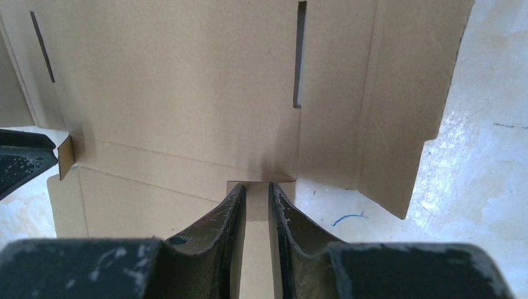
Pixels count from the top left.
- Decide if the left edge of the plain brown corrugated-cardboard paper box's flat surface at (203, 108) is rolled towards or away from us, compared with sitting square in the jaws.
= away
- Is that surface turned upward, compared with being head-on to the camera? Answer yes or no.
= no
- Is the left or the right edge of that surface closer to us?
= right
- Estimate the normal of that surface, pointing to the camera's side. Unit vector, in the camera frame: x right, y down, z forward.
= x=-0.37, y=0.31, z=-0.88
